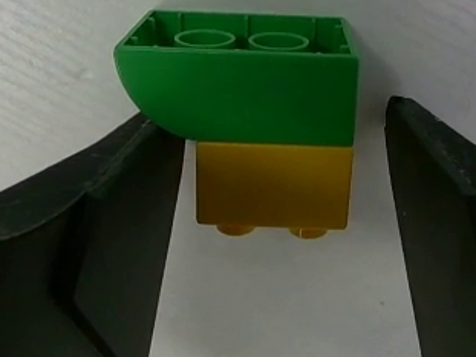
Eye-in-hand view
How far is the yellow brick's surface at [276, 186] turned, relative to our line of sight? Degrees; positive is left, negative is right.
2

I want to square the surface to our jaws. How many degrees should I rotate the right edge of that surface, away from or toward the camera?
turn it 1 deg away from the camera

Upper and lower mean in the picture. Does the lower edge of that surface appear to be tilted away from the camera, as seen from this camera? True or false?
true

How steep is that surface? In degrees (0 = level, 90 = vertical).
3 deg

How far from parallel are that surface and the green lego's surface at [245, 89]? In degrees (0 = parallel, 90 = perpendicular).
2 deg

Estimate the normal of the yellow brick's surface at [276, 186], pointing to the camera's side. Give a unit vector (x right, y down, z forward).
(-0.09, 0.52, -0.85)

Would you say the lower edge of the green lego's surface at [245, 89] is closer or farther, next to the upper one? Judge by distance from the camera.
farther

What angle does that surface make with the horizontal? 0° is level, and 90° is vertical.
5 deg

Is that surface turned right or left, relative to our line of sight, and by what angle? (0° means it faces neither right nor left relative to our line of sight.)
7 deg left

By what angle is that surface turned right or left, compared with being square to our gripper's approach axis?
2 deg left

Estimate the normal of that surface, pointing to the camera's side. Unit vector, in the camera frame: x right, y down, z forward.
(-0.12, 0.54, -0.83)

